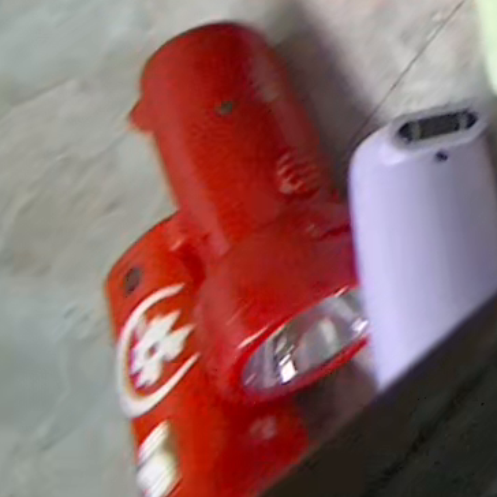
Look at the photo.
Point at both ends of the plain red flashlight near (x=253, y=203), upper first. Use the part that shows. (x=197, y=27) and (x=311, y=384)
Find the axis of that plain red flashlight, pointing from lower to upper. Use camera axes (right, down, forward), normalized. [-0.31, -0.78, 0.54]
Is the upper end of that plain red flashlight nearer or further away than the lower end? further away
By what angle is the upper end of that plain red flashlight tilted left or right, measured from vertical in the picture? 18 degrees left
